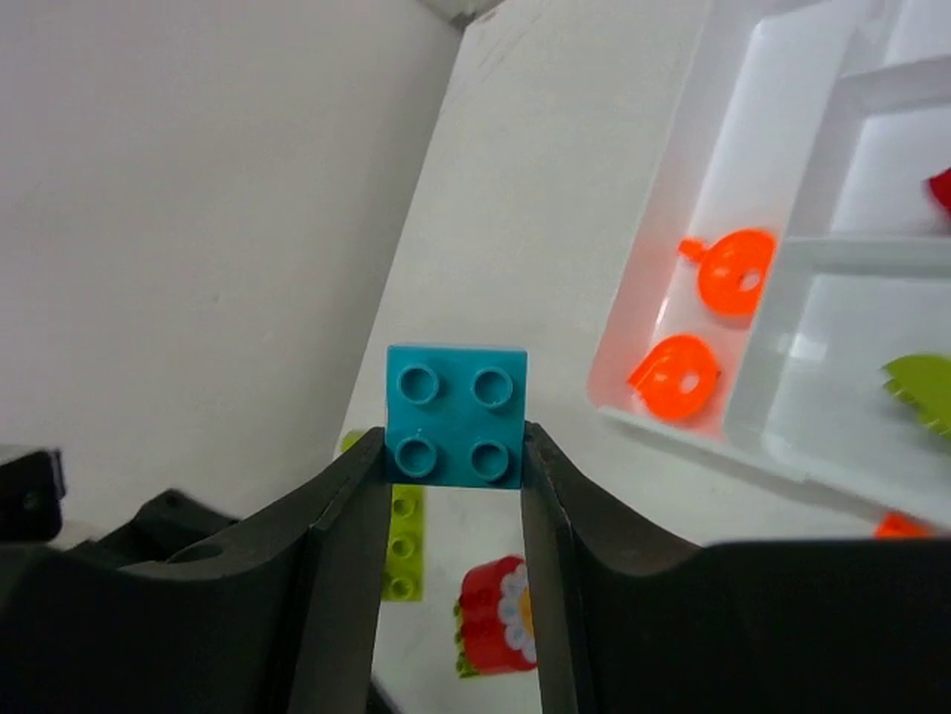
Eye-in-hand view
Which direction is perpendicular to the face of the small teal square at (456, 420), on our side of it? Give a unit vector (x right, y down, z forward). (0.02, -0.02, -1.00)
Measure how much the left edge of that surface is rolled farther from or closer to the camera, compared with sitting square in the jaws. 2° closer to the camera
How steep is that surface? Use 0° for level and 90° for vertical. 58°
